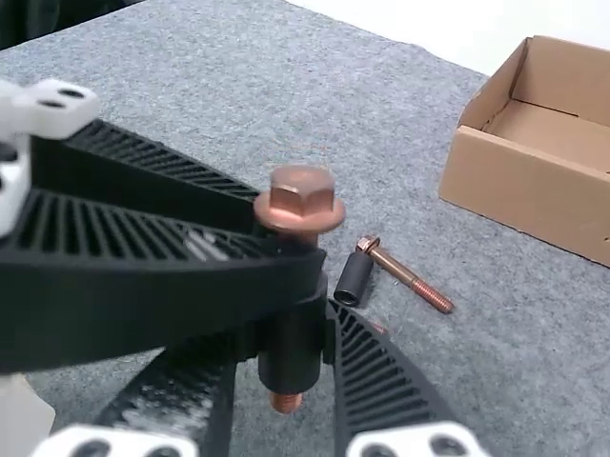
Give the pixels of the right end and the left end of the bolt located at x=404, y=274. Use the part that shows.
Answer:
x=450, y=311 and x=360, y=238
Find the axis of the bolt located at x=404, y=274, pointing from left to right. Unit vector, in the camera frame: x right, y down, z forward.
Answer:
x=0.69, y=0.59, z=-0.42
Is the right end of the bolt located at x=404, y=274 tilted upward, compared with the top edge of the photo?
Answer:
No
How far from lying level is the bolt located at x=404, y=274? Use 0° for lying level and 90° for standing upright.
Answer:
6°
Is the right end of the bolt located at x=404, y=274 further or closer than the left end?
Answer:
Closer
